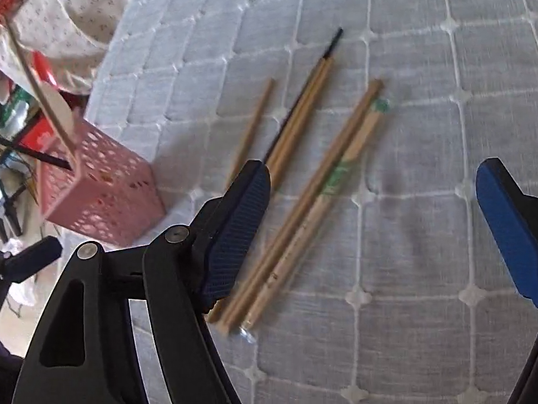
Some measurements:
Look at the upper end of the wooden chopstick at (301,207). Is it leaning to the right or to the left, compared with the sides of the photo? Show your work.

Ends: upper (380,80); lower (224,330)
Result: right

